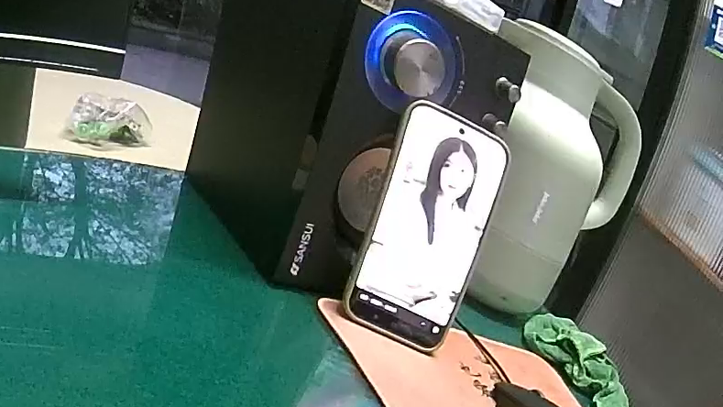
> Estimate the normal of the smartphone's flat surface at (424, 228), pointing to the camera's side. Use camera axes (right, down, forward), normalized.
(0.21, 0.13, -0.97)
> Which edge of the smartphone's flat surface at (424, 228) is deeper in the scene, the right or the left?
right
